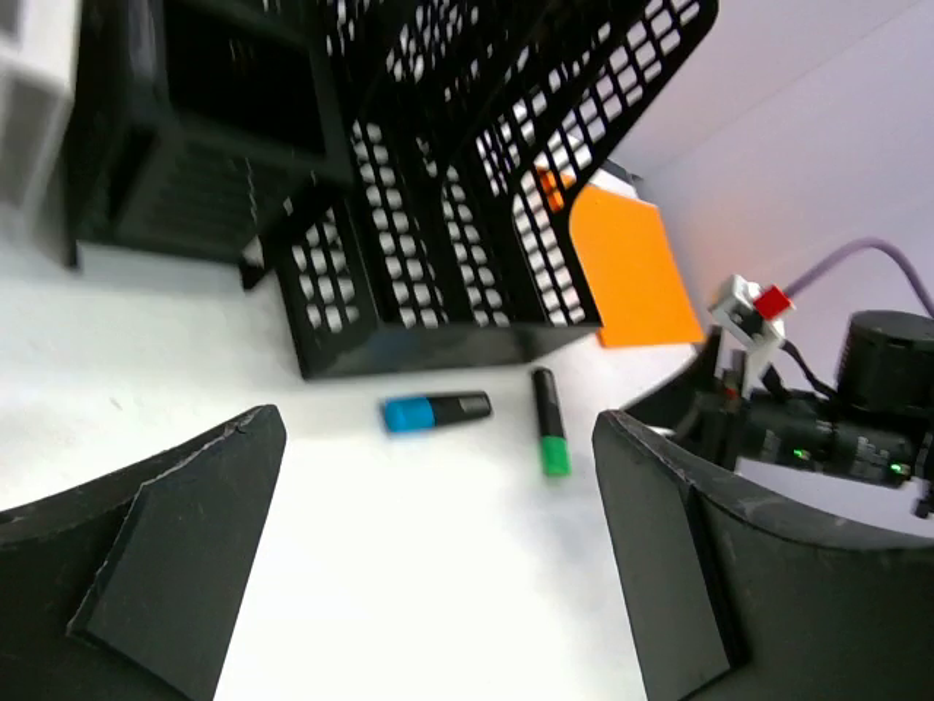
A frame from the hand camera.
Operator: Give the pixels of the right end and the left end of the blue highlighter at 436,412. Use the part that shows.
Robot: 490,404 and 381,420
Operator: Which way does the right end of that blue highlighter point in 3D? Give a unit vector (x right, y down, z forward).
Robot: (0.69, -0.03, 0.73)
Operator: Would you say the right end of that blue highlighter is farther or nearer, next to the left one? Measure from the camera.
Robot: Farther.
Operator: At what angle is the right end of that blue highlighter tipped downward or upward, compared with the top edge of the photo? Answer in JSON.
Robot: {"direction": "up", "degrees": 8}
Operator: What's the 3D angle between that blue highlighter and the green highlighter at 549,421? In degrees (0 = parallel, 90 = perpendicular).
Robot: 74°.
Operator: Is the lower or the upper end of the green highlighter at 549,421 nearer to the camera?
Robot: Lower.
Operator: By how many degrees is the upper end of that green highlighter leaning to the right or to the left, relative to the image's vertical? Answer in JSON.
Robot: {"direction": "left", "degrees": 9}
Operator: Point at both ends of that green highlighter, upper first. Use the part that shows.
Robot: 541,367 and 559,477
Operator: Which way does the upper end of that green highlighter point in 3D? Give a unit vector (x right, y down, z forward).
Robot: (-0.10, -0.90, 0.43)
